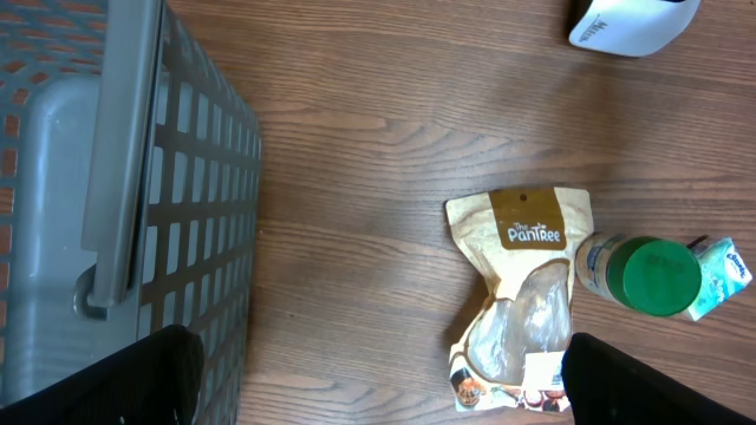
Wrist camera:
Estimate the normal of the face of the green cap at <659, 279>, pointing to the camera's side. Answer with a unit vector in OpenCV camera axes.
[-0.02, 0.02, -1.00]
